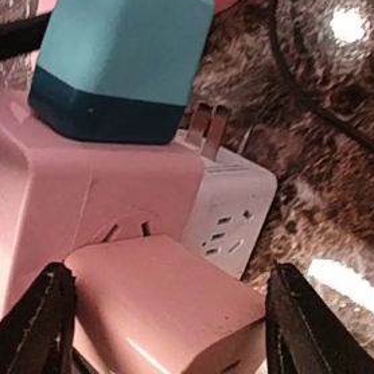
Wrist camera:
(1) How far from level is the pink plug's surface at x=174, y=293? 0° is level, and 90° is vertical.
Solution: 83 deg
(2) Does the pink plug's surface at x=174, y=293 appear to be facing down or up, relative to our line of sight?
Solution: Up
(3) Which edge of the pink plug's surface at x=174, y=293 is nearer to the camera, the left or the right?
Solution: Left
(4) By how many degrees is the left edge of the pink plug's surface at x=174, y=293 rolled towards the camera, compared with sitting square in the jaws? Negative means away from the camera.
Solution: 10
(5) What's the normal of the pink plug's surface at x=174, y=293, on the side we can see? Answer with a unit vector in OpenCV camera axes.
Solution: x=0.18, y=-0.90, z=-0.39
